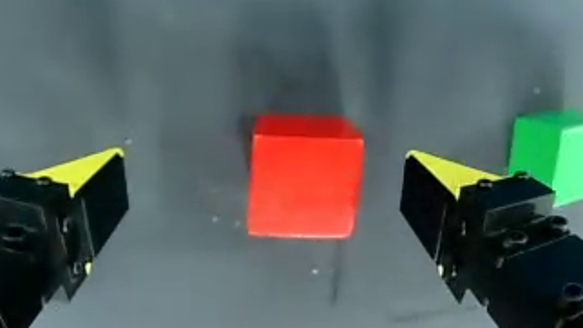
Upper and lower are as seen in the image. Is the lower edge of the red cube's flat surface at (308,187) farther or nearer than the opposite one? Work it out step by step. Normal (right, down, forward): [0.04, 0.32, -0.95]
Result: farther
